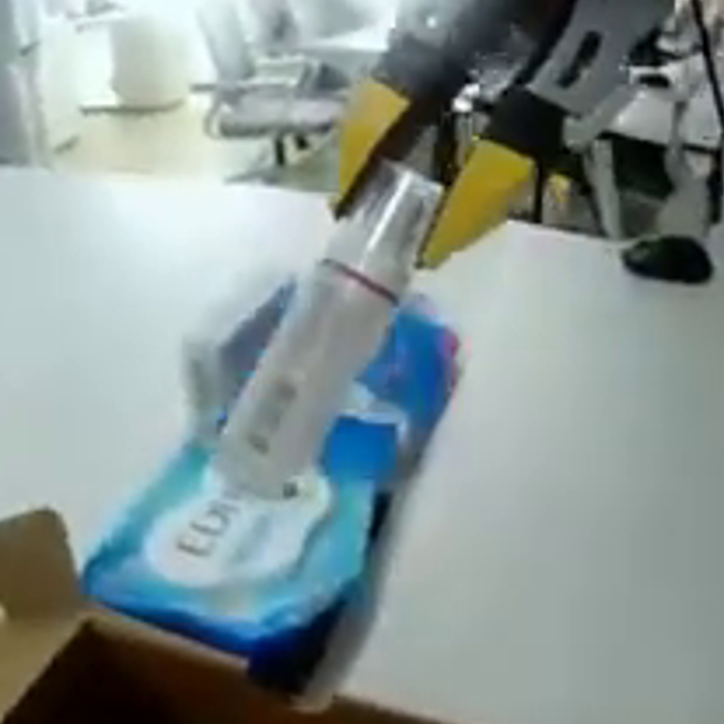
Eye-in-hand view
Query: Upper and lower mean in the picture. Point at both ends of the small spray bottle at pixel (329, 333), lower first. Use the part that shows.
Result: (242, 492) and (419, 175)
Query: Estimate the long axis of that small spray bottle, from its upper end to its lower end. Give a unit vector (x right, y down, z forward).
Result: x=-0.49, y=0.87, z=0.10
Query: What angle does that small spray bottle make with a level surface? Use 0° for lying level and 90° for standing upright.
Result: 54°
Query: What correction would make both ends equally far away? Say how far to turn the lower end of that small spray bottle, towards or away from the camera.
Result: Turn it towards the camera by 5°
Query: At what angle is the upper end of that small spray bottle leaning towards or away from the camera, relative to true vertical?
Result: Away from the camera by 23°
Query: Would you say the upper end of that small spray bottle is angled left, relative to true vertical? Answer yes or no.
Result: No
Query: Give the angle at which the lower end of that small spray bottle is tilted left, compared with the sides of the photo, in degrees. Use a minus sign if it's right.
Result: 29
